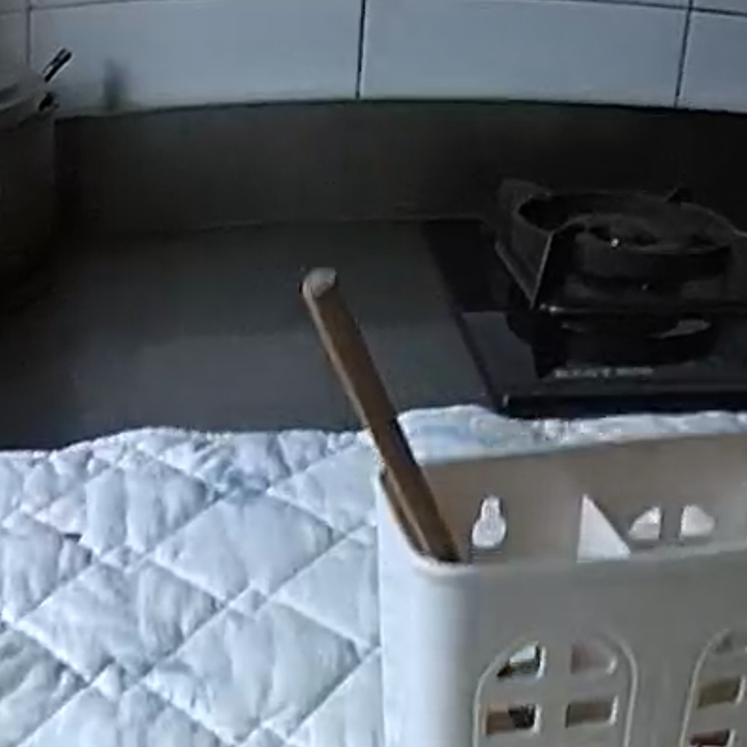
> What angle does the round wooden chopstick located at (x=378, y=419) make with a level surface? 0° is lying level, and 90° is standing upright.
63°
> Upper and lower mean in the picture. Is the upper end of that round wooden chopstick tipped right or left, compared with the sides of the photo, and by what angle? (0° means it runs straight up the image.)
Left by 24°
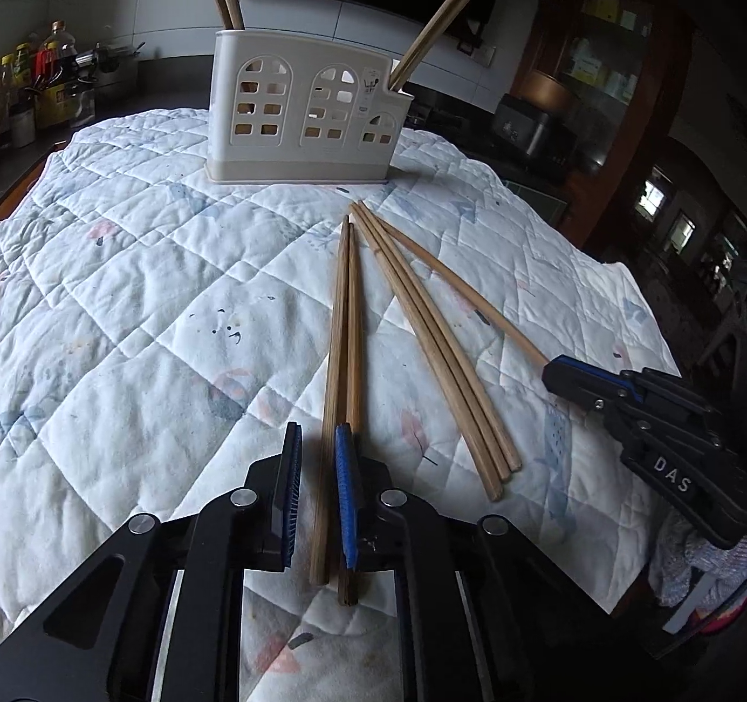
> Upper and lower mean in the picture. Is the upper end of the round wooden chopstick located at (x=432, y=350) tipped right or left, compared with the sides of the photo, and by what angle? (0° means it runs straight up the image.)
Left by 27°
